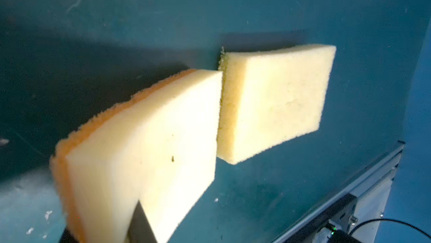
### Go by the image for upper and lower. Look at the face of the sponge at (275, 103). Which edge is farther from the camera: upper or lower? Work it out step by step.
Normal (right, down, forward): [0.75, 0.36, -0.55]
Result: The lower edge

